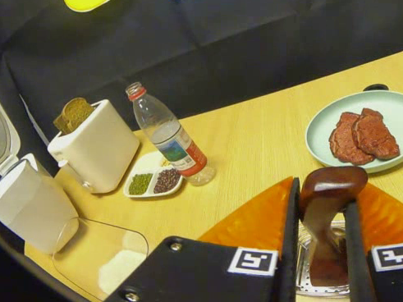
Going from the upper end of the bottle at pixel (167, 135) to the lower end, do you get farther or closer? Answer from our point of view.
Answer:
farther
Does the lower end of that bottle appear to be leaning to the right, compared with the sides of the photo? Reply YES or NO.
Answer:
YES
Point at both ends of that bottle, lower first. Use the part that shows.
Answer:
(208, 182) and (132, 84)
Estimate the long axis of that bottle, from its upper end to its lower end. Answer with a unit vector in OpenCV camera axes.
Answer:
x=0.54, y=0.75, z=0.38
